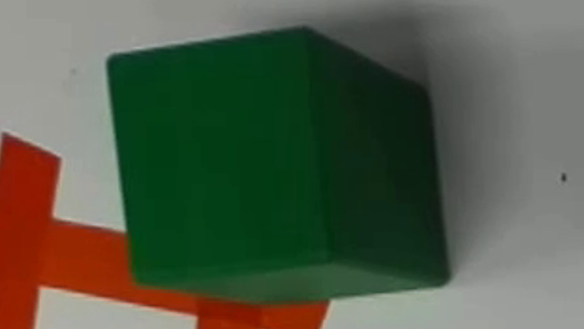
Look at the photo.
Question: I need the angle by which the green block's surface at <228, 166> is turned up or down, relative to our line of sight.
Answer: 11° up

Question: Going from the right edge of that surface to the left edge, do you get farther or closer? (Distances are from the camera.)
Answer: farther

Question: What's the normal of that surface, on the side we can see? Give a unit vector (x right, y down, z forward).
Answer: [-0.55, -0.16, -0.82]

